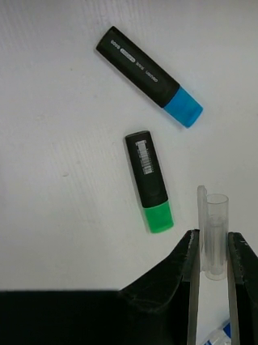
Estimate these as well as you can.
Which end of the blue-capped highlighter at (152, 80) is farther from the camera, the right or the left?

Right.

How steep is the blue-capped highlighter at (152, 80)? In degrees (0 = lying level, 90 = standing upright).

3 degrees.

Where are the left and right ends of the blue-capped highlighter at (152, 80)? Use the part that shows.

(103, 36) and (196, 119)

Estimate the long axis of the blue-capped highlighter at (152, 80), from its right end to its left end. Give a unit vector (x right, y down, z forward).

(-0.79, -0.54, -0.31)

